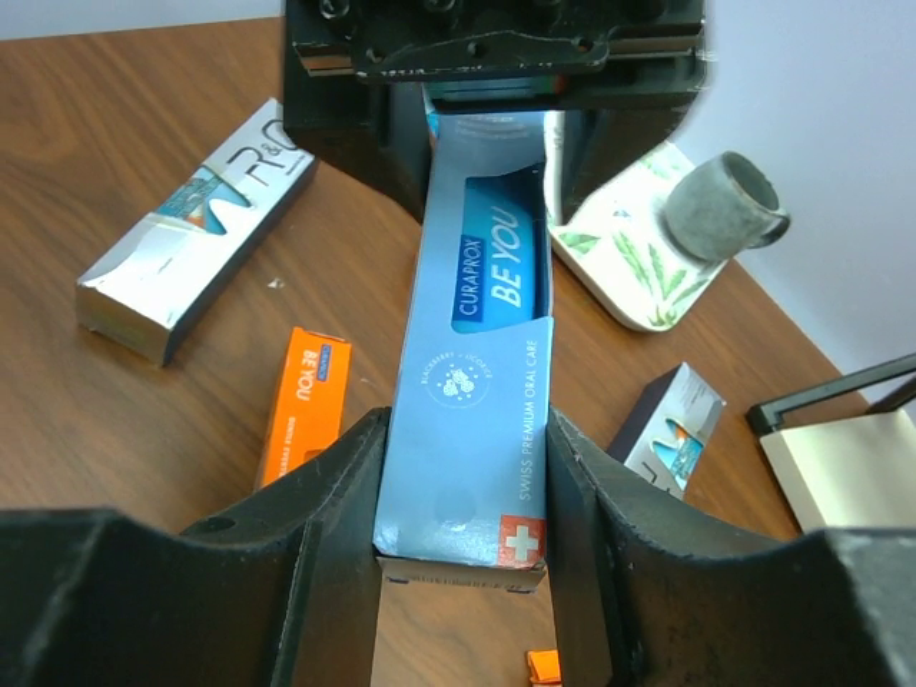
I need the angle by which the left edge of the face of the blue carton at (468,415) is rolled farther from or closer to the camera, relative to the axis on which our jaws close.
1 degree closer
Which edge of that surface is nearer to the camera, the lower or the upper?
lower
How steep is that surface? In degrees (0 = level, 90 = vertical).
26 degrees
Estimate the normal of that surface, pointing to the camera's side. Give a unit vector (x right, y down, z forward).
[-0.01, -0.56, -0.83]
